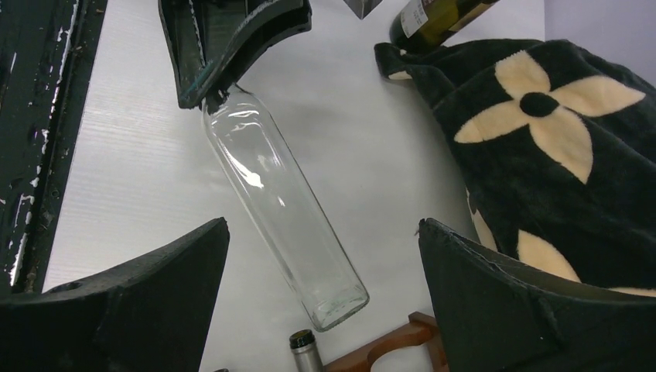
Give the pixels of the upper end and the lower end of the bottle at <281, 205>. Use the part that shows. <220, 89> and <343, 320>
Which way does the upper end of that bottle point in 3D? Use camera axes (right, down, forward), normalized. (-0.46, -0.88, -0.07)
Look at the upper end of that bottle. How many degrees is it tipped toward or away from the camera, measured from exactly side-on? toward by 4°
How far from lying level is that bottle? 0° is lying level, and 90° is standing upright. 1°
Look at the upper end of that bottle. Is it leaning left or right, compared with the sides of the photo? left
